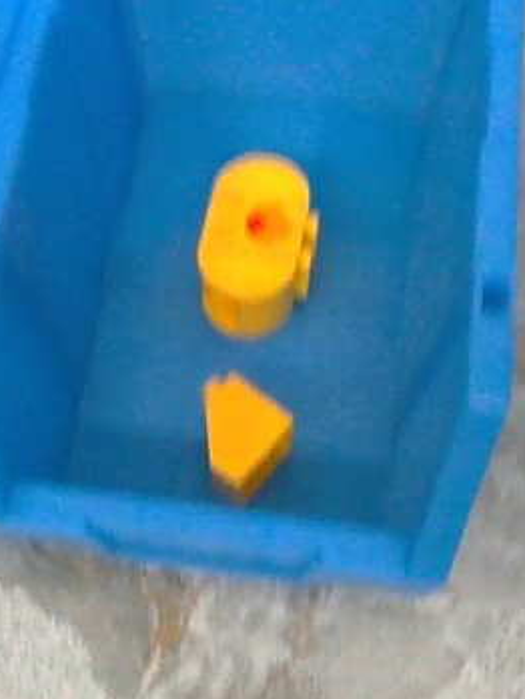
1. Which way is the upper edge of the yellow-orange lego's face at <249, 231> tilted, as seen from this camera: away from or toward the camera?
Away
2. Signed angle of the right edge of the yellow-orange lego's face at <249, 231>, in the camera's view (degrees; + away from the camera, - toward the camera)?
2
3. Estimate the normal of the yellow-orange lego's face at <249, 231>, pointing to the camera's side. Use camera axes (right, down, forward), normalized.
[0.04, -0.43, -0.90]
